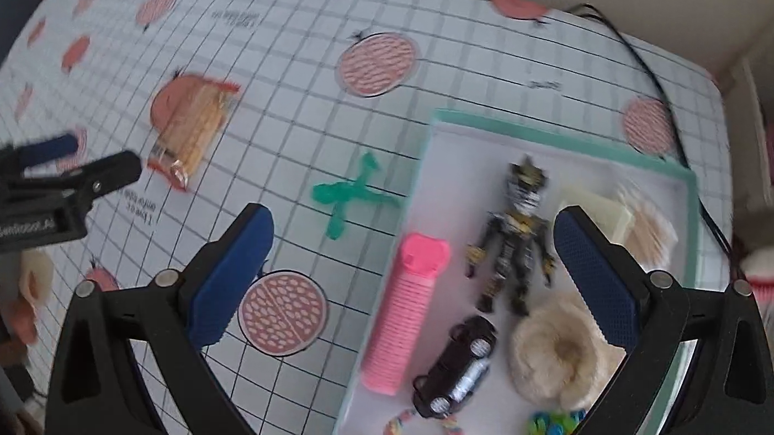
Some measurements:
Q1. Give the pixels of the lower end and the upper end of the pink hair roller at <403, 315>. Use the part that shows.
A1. <375, 392> and <428, 235>

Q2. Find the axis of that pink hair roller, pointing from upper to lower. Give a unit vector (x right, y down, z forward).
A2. (-0.31, 0.95, -0.09)

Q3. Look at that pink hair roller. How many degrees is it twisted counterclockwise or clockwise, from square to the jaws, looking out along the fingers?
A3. 22 degrees clockwise

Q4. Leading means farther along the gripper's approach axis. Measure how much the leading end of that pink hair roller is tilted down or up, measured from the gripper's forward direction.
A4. 50 degrees up

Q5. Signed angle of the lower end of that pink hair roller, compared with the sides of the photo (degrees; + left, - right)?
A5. 19

